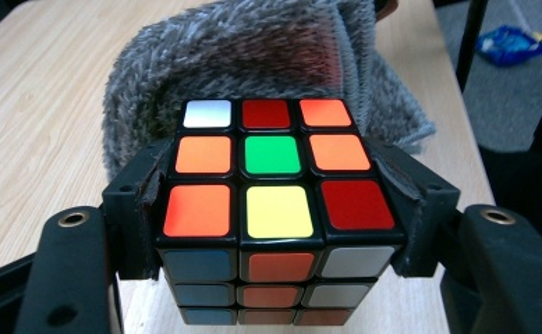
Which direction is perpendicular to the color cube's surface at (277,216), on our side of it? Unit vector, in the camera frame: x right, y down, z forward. [0.05, -0.64, -0.77]
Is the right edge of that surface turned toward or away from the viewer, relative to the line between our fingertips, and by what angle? 0°
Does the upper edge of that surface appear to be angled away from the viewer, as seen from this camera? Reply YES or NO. YES
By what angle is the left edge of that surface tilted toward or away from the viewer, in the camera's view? Toward the viewer by 5°
